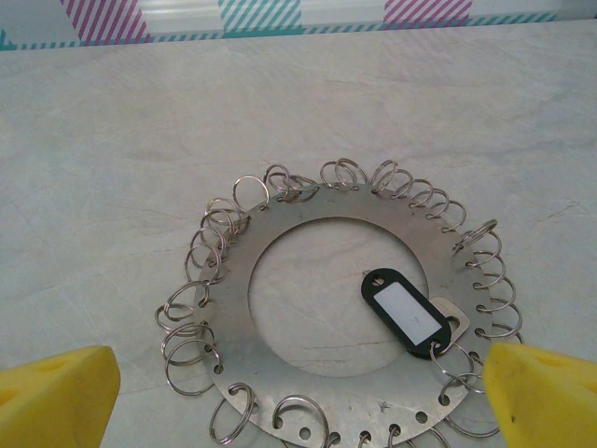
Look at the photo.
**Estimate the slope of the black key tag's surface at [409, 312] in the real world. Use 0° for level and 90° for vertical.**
4°

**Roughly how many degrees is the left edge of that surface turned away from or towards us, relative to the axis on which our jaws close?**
7° away from us

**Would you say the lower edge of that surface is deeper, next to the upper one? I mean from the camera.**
no

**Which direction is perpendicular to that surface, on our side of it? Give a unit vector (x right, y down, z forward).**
x=-0.13, y=-0.66, z=-0.74

